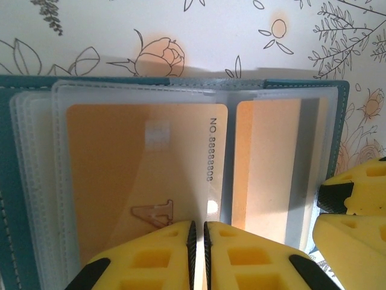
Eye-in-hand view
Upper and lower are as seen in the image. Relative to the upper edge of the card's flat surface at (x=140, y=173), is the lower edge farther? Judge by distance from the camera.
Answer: Yep
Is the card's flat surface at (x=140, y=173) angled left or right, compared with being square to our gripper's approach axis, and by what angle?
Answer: 24° right
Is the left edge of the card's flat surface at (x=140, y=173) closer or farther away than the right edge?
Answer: Closer
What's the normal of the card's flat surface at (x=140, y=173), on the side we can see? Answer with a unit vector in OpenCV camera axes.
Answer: x=0.38, y=0.23, z=-0.89
